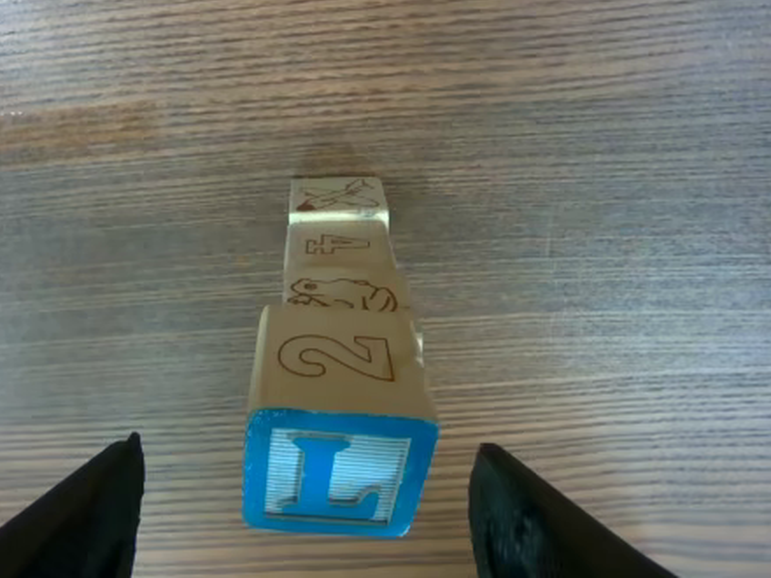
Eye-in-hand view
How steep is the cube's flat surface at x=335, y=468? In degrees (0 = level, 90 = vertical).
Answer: 2 degrees.
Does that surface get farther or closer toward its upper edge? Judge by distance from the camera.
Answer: Closer.
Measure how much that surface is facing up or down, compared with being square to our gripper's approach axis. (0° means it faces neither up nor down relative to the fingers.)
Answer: 3 degrees down.
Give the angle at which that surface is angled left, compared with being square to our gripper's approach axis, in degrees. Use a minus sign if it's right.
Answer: 0
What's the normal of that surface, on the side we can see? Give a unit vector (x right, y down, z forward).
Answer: x=0.11, y=0.50, z=-0.86
